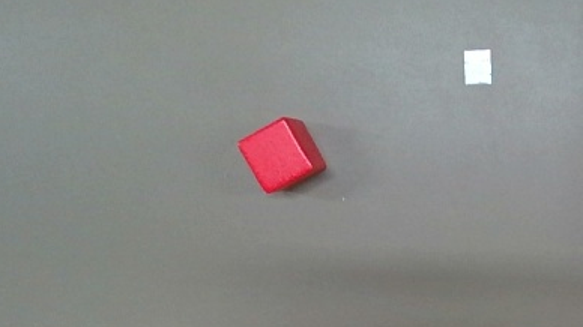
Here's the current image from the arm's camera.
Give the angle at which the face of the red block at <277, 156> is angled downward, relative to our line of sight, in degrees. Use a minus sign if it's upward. 6
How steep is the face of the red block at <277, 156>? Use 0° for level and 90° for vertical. 5 degrees
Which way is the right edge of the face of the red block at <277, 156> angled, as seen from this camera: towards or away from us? Towards
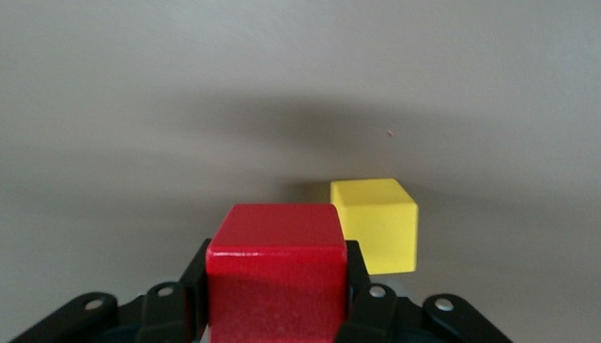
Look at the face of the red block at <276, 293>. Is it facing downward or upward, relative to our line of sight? Down
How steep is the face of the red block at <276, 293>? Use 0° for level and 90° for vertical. 12 degrees
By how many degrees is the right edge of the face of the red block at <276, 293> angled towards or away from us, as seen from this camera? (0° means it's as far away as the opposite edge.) 4 degrees towards
